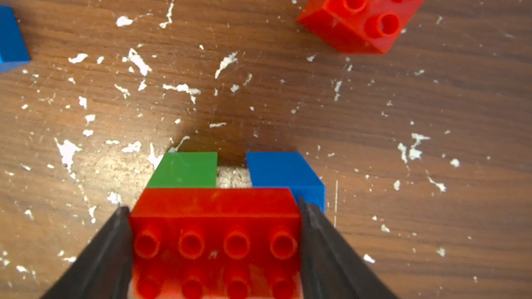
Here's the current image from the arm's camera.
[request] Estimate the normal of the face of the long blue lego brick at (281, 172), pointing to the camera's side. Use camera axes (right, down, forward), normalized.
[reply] x=0.00, y=-0.93, z=-0.37
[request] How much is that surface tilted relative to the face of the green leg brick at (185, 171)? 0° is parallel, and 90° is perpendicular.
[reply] 4 degrees
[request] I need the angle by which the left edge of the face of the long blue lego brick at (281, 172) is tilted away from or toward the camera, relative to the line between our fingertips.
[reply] 4 degrees away from the camera
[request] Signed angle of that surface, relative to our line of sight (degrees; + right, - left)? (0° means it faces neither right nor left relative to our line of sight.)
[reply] 3
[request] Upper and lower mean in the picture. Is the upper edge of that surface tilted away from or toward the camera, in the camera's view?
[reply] Away from the camera
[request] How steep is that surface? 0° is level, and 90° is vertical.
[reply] 89 degrees
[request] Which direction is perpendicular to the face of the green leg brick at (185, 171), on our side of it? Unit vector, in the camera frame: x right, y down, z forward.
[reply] x=0.07, y=-0.93, z=-0.37
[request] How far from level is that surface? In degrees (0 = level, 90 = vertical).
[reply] 88 degrees
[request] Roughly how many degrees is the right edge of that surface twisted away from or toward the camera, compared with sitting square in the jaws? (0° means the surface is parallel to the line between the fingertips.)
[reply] 0 degrees
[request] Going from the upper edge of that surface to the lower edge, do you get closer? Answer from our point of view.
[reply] Yes
